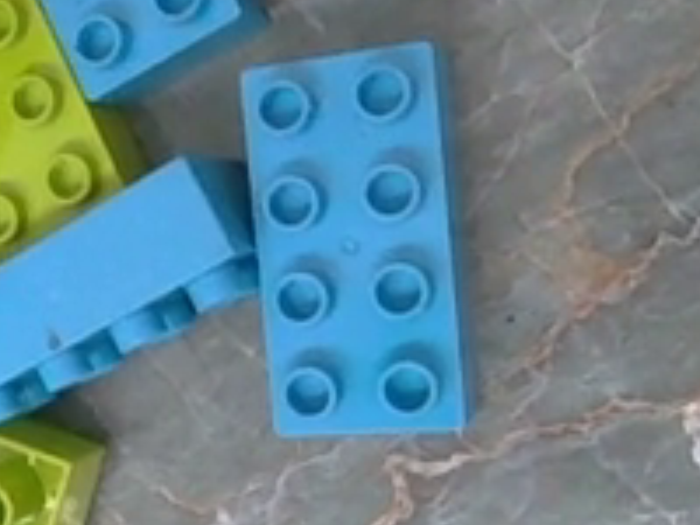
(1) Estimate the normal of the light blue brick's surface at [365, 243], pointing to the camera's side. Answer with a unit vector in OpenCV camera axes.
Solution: x=-0.21, y=0.05, z=-0.98
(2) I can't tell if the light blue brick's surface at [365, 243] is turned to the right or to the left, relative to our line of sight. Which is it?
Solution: Left.
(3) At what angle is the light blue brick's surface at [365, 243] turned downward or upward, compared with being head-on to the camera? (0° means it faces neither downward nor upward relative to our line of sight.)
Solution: Down by 2°.
